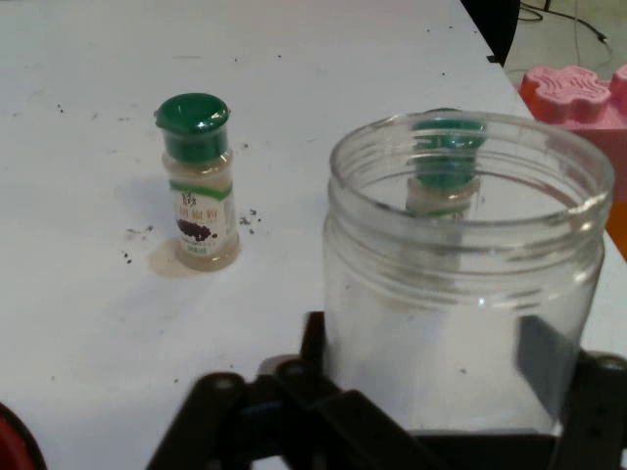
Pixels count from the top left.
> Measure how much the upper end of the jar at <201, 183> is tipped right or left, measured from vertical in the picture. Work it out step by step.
Ends: upper <190, 93>; lower <211, 270>
Result: left by 7°
